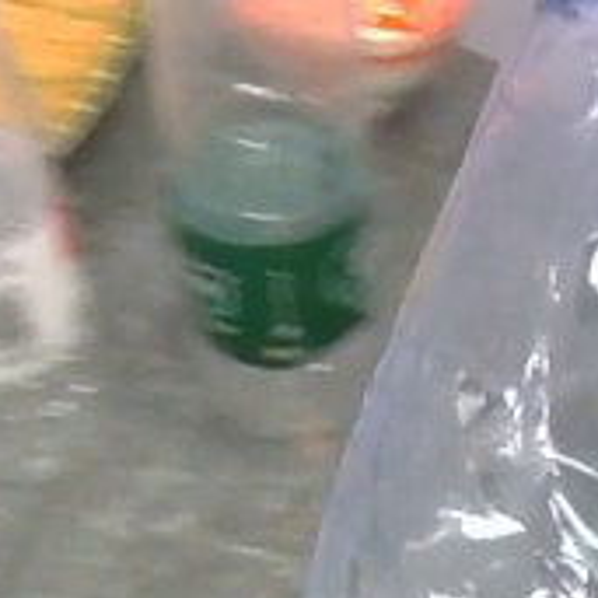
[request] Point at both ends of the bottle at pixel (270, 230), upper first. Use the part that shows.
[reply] (236, 1) and (300, 435)
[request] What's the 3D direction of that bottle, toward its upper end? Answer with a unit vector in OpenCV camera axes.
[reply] x=-0.07, y=-0.80, z=-0.60
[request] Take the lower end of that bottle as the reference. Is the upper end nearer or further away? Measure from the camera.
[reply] Nearer.
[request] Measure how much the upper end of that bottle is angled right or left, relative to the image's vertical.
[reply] Left by 8°.
